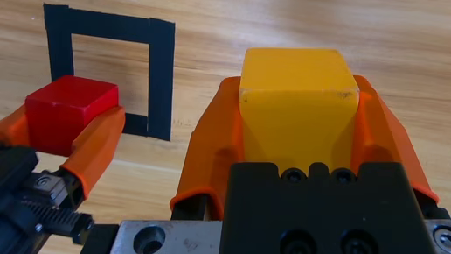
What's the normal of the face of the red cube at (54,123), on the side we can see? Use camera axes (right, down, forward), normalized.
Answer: [-0.20, 0.48, -0.86]
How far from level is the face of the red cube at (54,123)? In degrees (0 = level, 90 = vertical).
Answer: 1°
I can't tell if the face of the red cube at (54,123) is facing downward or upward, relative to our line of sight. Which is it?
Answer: down
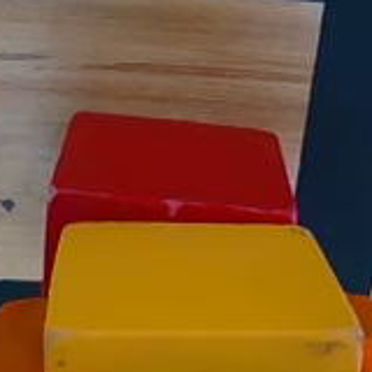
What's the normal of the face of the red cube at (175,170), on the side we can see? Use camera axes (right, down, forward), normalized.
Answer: [0.12, -0.92, -0.38]
